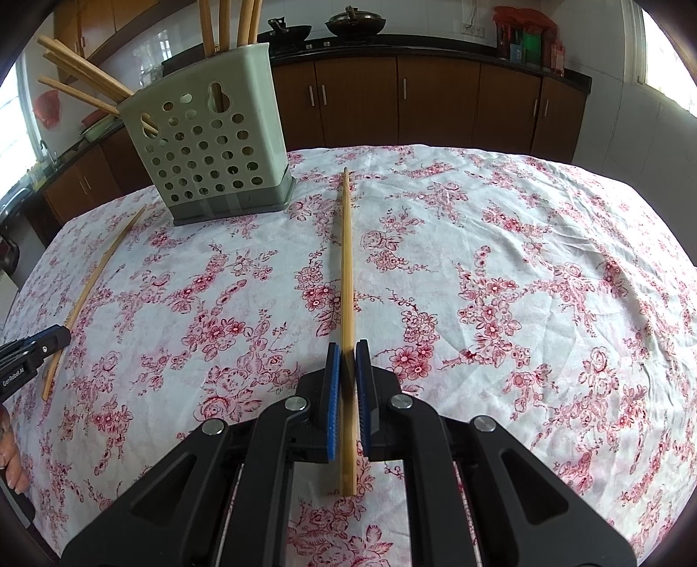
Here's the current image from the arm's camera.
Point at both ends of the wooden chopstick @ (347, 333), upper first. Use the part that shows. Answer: (346, 168) and (349, 496)
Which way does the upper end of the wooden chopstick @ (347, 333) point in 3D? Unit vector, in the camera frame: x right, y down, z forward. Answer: [-0.01, -0.76, 0.65]
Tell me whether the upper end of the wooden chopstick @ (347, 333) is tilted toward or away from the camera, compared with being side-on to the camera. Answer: away
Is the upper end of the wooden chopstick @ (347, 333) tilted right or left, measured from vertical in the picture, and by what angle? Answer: 1° left
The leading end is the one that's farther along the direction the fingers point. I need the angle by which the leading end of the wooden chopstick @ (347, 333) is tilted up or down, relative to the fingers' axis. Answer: 35° up
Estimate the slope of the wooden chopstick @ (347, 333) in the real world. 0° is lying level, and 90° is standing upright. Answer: 0°
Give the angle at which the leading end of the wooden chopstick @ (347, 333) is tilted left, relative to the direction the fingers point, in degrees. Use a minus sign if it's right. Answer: 1
